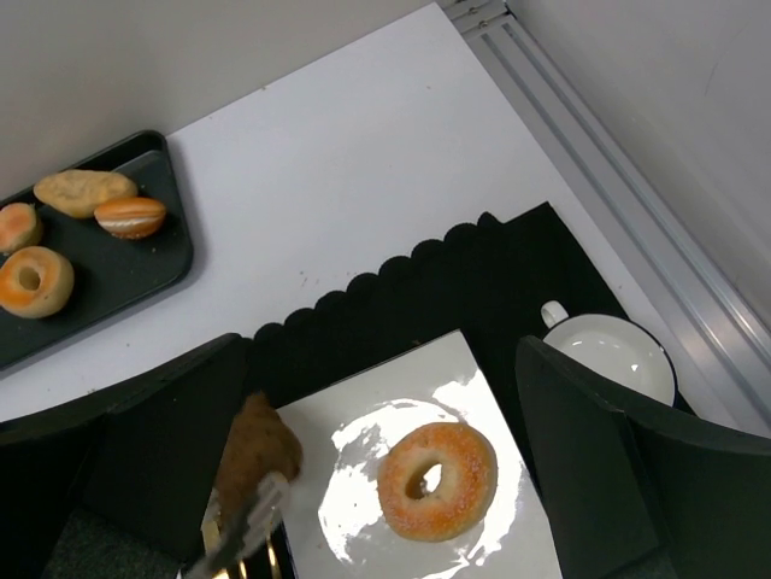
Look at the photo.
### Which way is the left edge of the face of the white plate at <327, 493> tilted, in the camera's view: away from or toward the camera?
Away

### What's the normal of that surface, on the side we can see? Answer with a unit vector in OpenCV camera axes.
(-0.25, -0.32, -0.91)

